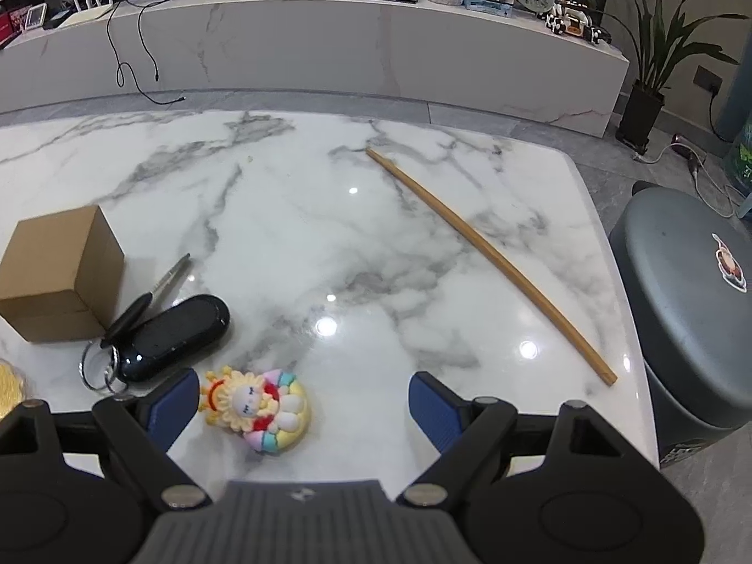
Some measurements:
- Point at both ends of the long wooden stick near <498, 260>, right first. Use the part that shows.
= <614, 382> and <367, 148>
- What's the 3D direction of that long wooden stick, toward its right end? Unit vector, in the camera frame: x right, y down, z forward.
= (0.60, 0.67, -0.44)
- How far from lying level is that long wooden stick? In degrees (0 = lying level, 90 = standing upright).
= 0°
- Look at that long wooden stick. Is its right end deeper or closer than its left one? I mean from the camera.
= closer
